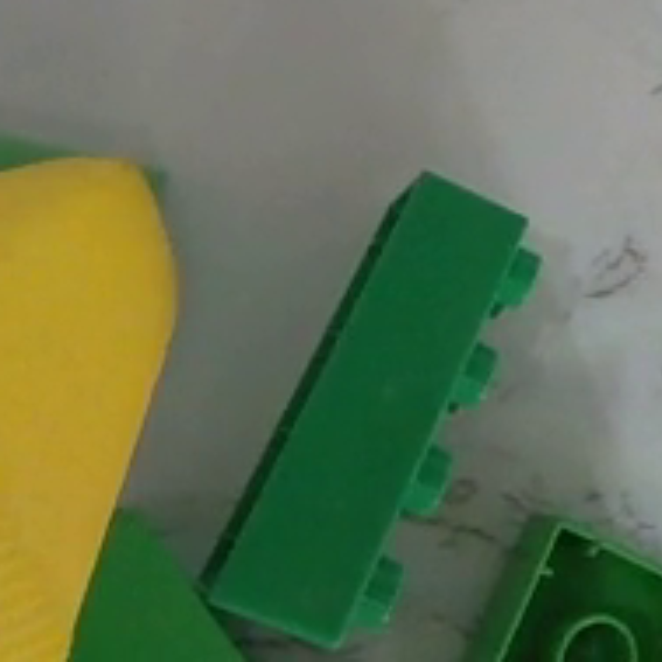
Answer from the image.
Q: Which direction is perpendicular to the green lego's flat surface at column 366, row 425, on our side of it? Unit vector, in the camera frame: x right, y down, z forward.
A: x=0.10, y=-0.09, z=-0.99
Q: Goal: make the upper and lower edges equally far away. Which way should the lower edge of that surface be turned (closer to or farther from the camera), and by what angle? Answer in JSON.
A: {"turn": "farther", "degrees": 2}
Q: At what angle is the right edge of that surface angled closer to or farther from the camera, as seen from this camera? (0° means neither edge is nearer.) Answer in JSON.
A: {"direction": "farther", "degrees": 7}
